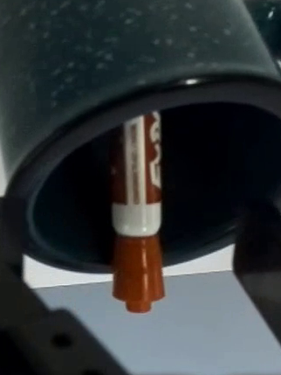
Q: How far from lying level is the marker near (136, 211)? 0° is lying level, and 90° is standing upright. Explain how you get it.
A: Ends: upper (134, 113); lower (138, 312)
Axis, lower to upper (right, down, forward): (-0.01, -0.98, -0.19)
Up: (0.26, 0.80, -0.54)
Result: 44 degrees
